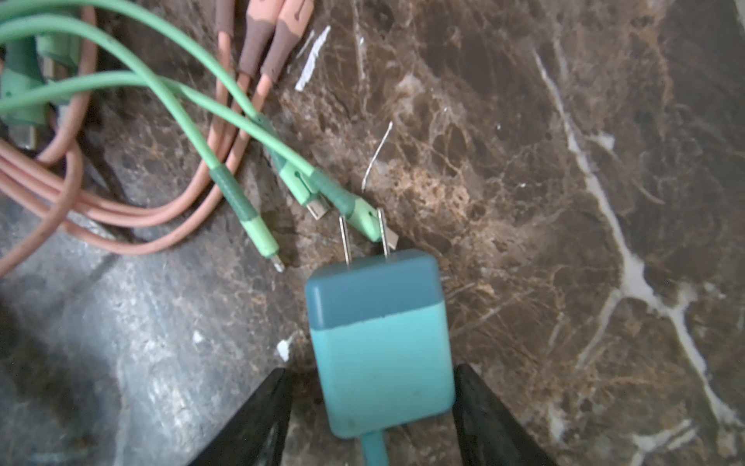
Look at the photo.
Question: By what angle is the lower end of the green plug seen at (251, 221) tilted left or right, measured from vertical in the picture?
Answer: Right by 33°

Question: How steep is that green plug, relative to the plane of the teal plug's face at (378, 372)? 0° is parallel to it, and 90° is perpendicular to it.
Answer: 8°

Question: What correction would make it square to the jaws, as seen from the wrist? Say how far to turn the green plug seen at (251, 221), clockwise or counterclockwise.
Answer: Turn it clockwise by 29°

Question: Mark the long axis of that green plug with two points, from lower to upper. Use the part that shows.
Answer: (283, 271) and (216, 166)

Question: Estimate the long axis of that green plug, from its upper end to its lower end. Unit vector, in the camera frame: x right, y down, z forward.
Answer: x=0.48, y=0.84, z=0.24

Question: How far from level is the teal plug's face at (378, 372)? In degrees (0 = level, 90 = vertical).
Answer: 5°

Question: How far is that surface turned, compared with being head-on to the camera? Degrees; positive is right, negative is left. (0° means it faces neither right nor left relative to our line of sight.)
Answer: 6

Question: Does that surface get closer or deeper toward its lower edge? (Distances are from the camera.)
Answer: Deeper

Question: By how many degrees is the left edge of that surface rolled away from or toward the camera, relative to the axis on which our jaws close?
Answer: Toward by 3°

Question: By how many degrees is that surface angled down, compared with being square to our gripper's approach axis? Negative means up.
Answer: -22

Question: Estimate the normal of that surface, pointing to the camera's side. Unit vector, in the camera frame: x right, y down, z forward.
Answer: x=0.07, y=0.09, z=-0.99

